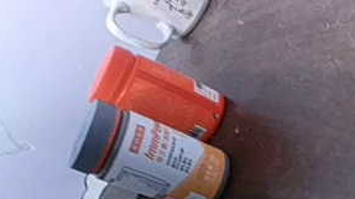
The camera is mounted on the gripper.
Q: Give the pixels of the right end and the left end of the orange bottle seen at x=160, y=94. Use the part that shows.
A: x=220, y=122 and x=99, y=69
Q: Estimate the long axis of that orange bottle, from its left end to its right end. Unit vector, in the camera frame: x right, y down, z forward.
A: x=0.86, y=0.41, z=0.30
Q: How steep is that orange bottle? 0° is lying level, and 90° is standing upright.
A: 89 degrees
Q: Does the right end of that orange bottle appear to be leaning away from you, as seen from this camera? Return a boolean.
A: True
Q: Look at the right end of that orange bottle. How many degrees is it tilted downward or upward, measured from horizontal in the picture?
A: 24 degrees downward
